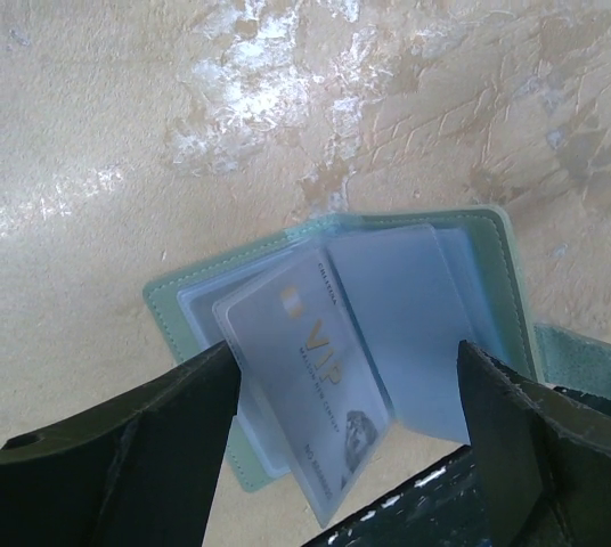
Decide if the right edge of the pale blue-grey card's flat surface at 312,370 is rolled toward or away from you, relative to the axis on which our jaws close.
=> Away
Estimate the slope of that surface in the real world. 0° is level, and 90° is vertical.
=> 39 deg
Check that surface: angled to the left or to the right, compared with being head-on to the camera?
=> Right
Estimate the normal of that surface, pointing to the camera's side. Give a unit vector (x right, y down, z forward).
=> [0.64, -0.14, -0.76]
